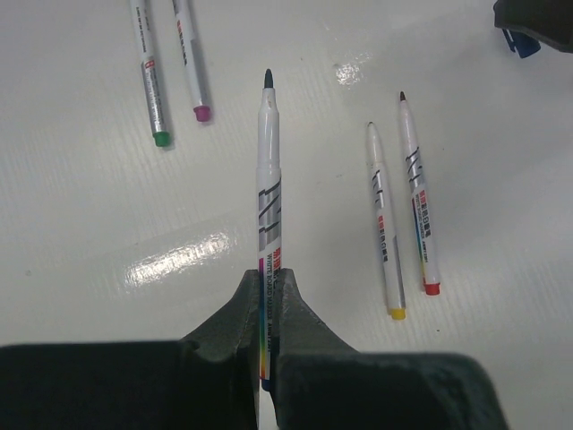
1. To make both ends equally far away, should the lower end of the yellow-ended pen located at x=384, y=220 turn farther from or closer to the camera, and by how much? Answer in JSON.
{"turn": "farther", "degrees": 1}
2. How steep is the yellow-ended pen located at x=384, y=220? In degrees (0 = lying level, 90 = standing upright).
2 deg.
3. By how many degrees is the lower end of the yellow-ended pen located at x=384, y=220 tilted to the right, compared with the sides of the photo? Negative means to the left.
8
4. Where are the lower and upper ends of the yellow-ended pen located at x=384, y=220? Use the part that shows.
x=399, y=320 and x=370, y=122
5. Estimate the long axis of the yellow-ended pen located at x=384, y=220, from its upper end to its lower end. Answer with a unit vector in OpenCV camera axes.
(0.13, 0.99, -0.06)
